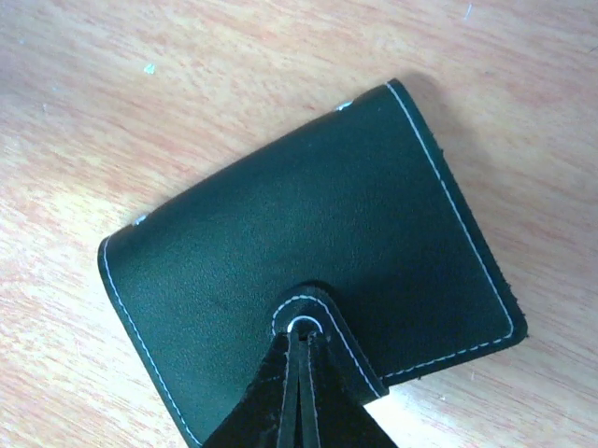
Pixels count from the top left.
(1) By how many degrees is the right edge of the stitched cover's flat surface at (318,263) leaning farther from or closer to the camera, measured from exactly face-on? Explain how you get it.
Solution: Normal (right, down, forward): x=-0.18, y=0.08, z=-0.98
Result: 8 degrees closer to the camera
